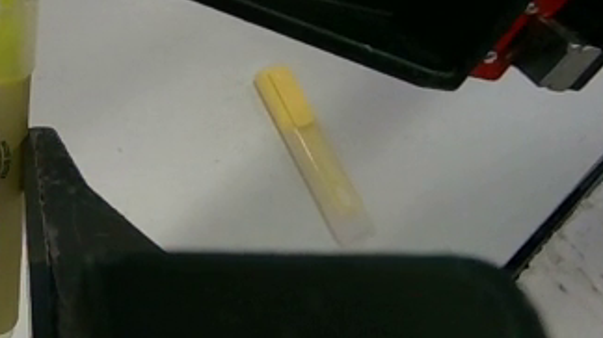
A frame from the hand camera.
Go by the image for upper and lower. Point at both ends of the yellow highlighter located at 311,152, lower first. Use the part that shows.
358,241 and 267,68
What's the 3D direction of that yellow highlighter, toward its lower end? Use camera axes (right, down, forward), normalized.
(0.43, 0.90, -0.09)
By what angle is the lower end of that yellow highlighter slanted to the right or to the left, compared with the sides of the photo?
28° right
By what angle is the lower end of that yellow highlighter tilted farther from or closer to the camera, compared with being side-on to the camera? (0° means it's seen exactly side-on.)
6° closer
